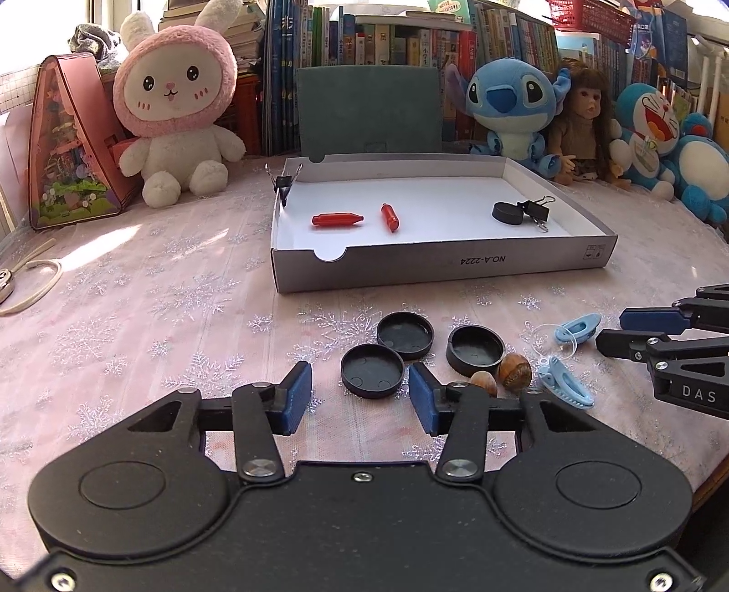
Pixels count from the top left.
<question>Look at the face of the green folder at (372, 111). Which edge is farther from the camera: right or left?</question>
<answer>right</answer>
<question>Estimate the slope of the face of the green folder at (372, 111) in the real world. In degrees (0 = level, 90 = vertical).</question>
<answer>75 deg</answer>
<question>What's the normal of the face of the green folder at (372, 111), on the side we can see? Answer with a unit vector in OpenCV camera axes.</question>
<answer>[0.19, 0.42, -0.89]</answer>
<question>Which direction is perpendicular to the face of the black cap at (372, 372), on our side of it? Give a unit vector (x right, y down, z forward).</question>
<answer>[0.03, -0.76, -0.65]</answer>
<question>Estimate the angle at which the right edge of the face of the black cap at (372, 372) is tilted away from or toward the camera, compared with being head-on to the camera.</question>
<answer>away by 4 deg</answer>
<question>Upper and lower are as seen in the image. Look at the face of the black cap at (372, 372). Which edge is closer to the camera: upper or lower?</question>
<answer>lower</answer>
